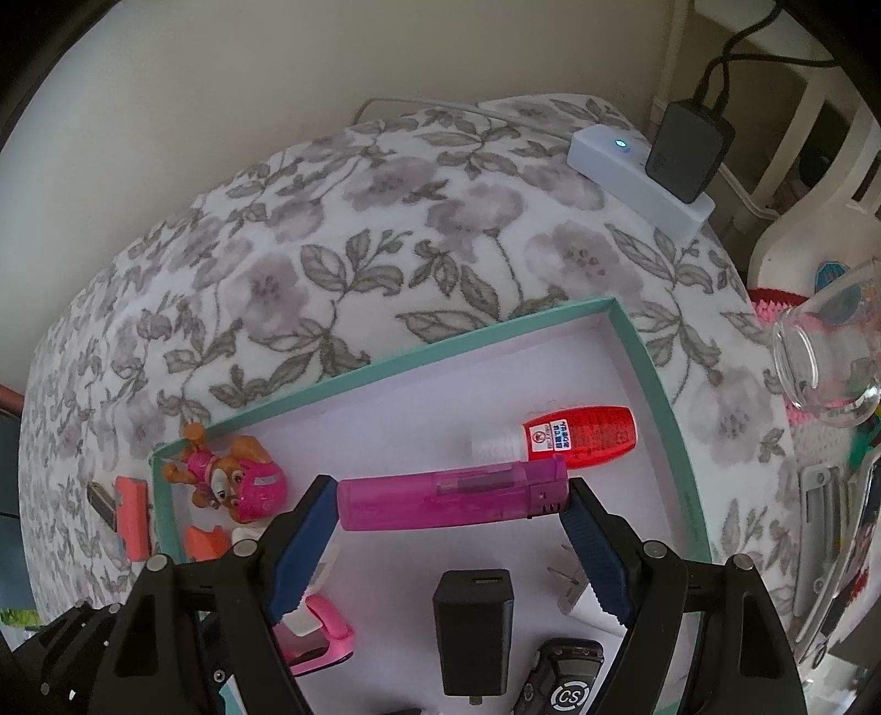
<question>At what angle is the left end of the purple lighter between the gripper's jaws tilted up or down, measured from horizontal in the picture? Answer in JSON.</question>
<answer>{"direction": "down", "degrees": 6}</answer>
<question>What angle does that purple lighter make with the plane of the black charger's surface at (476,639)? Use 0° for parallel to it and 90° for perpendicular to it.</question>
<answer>1°</answer>
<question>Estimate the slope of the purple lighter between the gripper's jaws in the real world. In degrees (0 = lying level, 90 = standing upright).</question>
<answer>1°</answer>
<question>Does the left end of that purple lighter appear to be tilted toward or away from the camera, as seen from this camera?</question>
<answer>away</answer>
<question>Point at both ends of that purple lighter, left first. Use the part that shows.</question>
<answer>(337,507) and (569,482)</answer>
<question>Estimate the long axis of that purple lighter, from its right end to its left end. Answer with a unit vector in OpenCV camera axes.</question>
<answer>x=-0.98, y=0.15, z=0.11</answer>
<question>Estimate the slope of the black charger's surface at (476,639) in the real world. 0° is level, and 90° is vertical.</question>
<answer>4°</answer>
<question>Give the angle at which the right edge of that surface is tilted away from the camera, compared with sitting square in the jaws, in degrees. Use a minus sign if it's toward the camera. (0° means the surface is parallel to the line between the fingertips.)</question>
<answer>-7</answer>
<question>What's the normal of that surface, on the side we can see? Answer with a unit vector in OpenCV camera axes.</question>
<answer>x=-0.13, y=-0.30, z=-0.95</answer>
